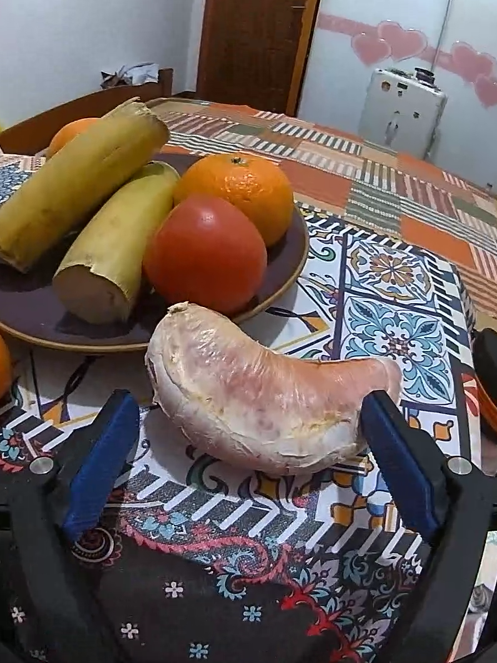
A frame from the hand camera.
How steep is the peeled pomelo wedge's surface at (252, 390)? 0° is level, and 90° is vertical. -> 20°
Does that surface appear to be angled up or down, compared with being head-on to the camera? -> up
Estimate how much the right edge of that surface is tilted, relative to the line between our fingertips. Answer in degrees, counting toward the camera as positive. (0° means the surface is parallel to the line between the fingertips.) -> -21
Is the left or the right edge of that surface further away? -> the right edge
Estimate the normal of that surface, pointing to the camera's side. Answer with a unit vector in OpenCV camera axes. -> [0.36, -0.40, -0.84]
